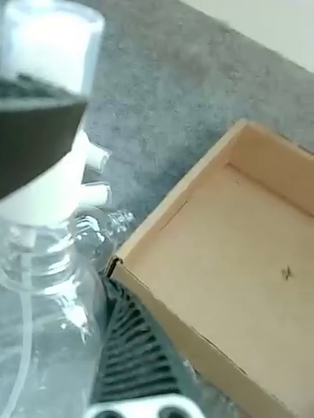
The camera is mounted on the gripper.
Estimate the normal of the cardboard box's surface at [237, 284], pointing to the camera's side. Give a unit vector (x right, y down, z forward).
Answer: (0.27, -0.55, -0.79)
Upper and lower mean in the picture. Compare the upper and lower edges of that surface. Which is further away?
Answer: The upper edge.
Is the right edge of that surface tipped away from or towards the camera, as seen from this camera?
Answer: Away from the camera.
